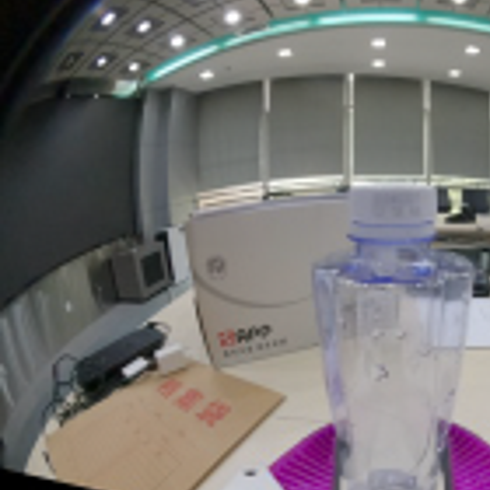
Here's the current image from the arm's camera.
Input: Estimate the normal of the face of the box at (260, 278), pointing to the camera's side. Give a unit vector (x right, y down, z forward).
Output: (0.07, 0.17, -0.98)
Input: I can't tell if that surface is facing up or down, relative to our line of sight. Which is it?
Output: Down.
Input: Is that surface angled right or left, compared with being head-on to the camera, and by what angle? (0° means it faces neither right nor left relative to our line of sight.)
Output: Right by 7°.
